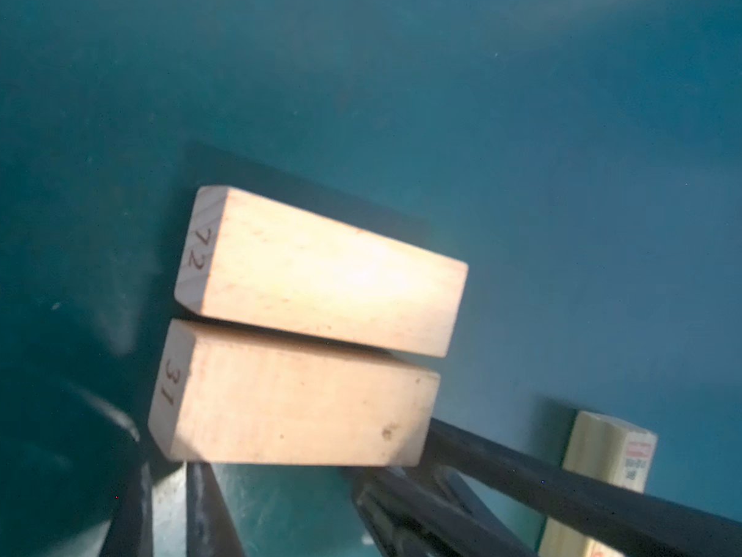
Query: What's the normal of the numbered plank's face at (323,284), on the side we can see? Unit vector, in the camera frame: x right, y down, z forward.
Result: [0.71, 0.19, -0.67]
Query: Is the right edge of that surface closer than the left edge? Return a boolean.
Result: false
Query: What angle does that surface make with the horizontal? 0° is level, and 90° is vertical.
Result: 1°
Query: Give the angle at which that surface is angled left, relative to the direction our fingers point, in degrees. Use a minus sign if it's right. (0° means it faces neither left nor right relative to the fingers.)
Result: -20
